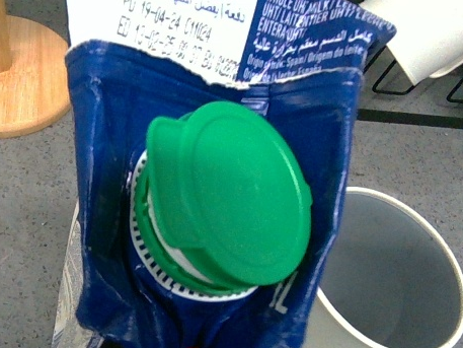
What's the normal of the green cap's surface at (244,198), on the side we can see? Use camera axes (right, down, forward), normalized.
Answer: (0.57, -0.25, -0.78)
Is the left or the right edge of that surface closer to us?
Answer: Left
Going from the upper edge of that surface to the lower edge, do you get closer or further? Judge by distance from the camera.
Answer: Closer
